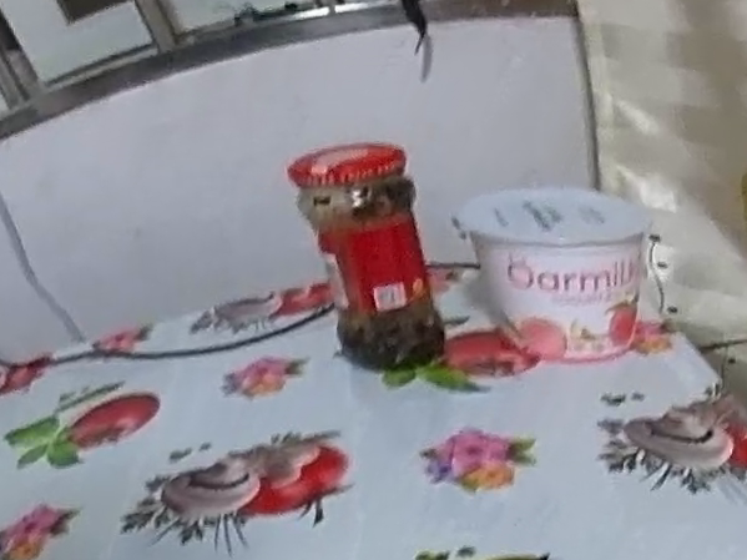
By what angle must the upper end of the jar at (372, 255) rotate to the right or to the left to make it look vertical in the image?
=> Turn it 14° to the right.
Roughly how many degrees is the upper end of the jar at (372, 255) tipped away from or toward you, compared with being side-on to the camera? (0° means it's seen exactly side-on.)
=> 20° toward me.
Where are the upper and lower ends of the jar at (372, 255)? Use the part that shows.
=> (341, 145) and (398, 368)
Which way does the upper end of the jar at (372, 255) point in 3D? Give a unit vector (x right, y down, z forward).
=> x=-0.18, y=-0.92, z=-0.36
